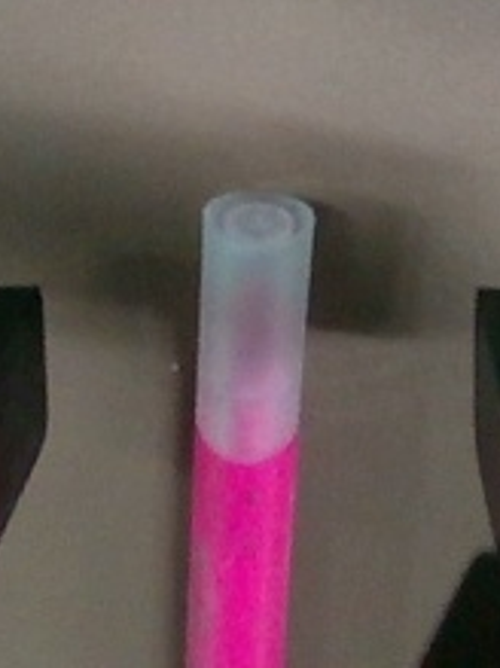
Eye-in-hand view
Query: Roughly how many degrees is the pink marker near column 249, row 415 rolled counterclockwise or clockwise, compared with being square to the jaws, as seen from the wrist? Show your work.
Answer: Ends: lower column 234, row 667; upper column 261, row 194
Axis, upper to lower (right, down, forward): x=-0.04, y=0.81, z=0.59
Fingers: x=0.07, y=-0.39, z=0.92
Result: 5 degrees clockwise.
